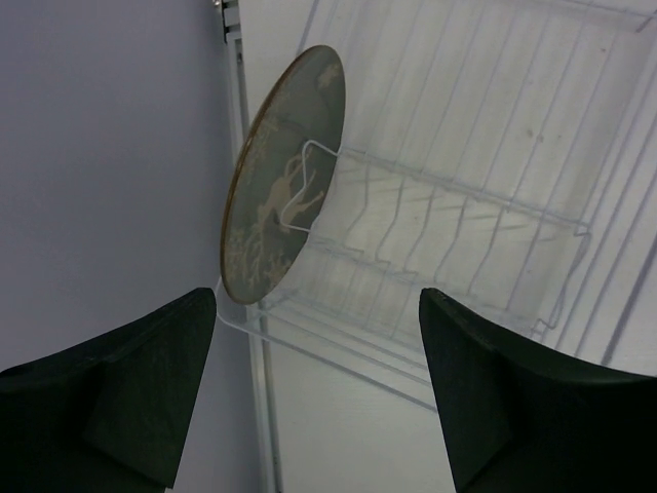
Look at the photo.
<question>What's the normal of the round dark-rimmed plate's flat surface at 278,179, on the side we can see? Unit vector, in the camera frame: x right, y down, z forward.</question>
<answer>[0.91, 0.37, -0.20]</answer>
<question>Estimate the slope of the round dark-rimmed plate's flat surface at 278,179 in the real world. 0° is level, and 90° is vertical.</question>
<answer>89 degrees.</answer>
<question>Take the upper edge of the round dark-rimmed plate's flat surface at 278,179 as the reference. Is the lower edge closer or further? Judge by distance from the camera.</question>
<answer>Further.</answer>
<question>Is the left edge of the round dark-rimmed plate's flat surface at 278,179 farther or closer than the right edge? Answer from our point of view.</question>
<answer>Closer.</answer>
